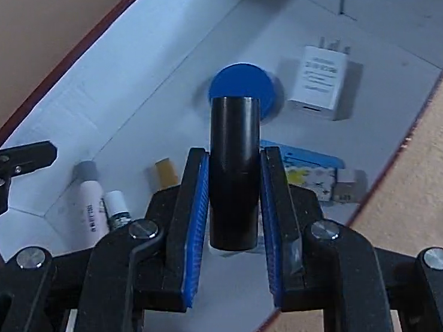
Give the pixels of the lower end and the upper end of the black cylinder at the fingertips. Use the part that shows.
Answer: <234, 251> and <235, 97>
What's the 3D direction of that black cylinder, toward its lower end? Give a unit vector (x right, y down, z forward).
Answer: x=0.00, y=0.99, z=0.12
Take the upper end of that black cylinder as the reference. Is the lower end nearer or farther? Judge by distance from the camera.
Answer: Farther
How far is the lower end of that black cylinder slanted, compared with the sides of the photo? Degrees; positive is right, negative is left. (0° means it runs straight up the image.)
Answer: 0
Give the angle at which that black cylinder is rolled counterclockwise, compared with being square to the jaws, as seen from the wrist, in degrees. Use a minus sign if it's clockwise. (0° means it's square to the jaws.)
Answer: 0
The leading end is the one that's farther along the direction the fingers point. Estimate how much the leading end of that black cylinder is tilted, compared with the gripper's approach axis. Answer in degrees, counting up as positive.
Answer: 66
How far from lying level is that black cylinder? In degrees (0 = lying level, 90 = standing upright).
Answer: 21°
